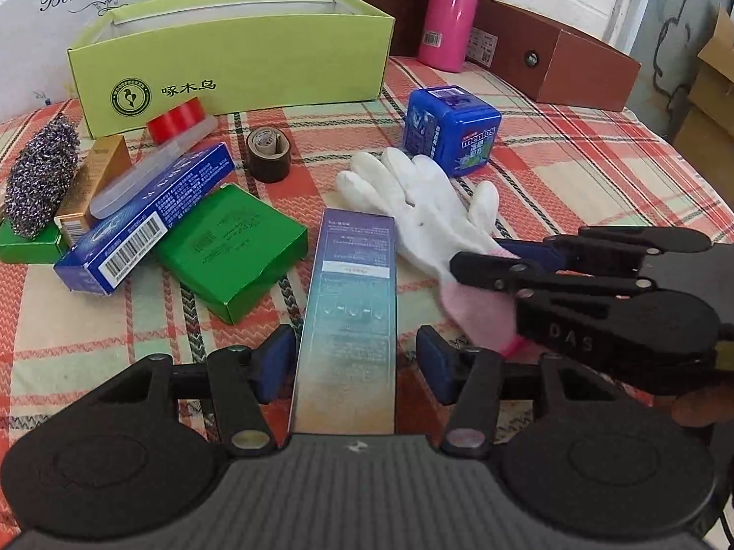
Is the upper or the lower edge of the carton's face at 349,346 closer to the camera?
the lower edge
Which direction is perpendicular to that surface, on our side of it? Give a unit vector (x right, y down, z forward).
(0.09, -0.65, -0.75)
